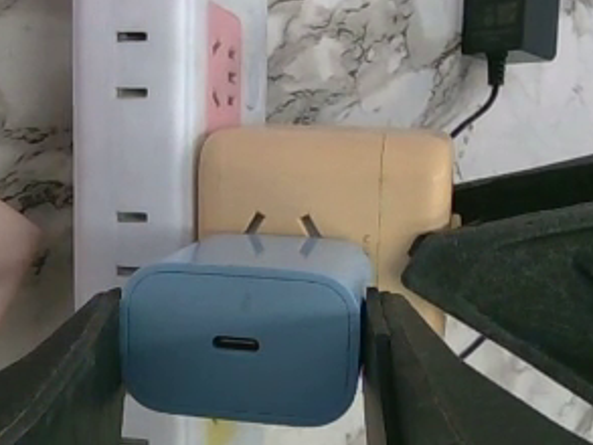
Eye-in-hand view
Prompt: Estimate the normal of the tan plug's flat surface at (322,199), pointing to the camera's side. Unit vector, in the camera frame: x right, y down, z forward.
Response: [-0.15, 0.06, -0.99]

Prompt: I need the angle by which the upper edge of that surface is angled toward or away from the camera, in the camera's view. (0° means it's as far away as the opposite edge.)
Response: 2 degrees toward

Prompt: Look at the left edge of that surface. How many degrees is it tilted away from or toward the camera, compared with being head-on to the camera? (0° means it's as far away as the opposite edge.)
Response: 7 degrees away

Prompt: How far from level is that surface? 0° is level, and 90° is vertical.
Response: 57 degrees

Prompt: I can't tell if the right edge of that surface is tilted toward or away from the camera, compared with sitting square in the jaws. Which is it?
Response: toward

